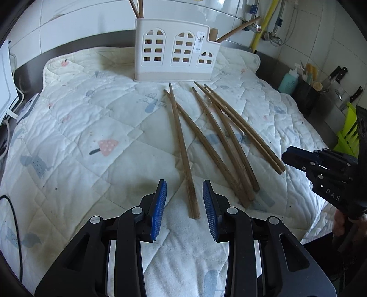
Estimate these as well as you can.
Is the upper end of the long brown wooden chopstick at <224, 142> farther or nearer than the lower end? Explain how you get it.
Ends: upper <192, 87>; lower <252, 200>
Axis, lower to upper (right, down, forward): [-0.25, -0.77, 0.59]
Result: farther
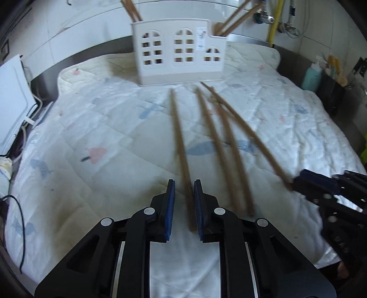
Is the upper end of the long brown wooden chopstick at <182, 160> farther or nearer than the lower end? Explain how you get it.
Ends: upper <171, 89>; lower <195, 231>
Axis, lower to upper (right, down, forward): [-0.14, -0.76, 0.63]
Result: farther
